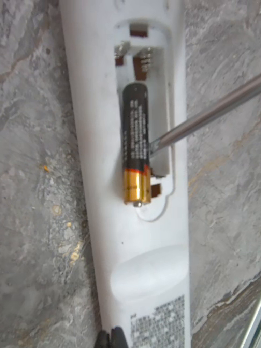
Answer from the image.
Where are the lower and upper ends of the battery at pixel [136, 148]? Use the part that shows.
[138, 206] and [133, 83]

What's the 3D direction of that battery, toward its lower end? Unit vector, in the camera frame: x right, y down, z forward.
(0.05, 0.99, -0.11)

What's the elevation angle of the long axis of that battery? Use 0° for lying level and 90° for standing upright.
9 deg.

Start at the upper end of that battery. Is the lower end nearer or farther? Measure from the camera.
Nearer.

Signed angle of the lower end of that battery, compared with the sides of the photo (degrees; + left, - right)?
-2

